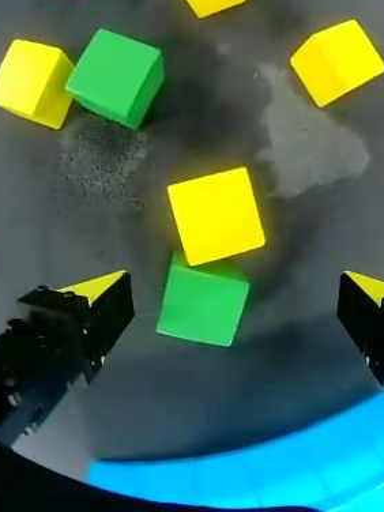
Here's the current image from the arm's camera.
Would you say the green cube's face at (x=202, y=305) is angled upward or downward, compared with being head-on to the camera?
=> Downward
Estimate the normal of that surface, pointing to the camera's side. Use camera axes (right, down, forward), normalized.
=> (-0.01, 0.22, -0.98)
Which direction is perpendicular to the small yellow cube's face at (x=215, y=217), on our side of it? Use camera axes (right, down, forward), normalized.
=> (0.02, 0.25, -0.97)
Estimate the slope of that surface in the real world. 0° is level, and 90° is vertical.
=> 3 degrees
